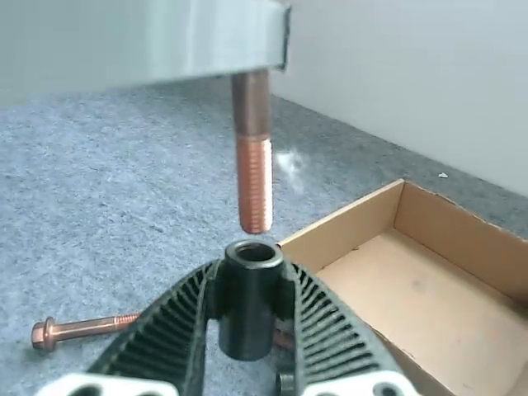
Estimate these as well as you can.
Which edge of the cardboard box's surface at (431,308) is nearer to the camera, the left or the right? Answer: The left edge.
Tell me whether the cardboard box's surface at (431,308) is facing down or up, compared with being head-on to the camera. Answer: Up.
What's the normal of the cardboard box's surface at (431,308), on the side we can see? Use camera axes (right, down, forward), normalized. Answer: [0.07, -0.82, -0.57]
